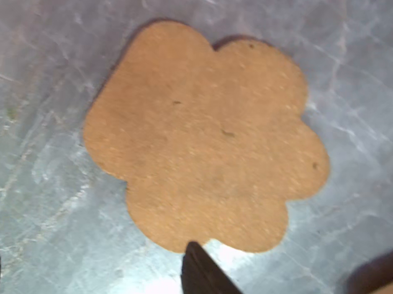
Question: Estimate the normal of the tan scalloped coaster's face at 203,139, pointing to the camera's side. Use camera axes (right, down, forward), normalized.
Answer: (0.19, 0.14, -0.97)

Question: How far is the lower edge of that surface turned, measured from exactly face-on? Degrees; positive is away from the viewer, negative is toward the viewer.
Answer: 7

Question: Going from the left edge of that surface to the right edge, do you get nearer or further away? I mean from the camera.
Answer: further away

